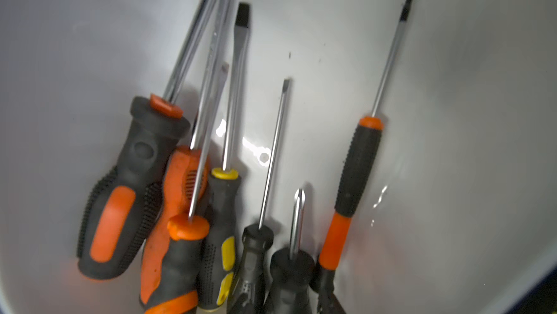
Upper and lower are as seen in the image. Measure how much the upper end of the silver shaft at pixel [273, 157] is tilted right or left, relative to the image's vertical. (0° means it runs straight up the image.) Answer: Right by 11°.
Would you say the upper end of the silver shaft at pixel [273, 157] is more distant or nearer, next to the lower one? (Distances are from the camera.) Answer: Nearer.
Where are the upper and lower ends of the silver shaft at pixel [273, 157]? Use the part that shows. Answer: [287, 78] and [259, 229]
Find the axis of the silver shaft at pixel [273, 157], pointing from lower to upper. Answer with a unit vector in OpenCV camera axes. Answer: (0.20, -0.96, -0.19)
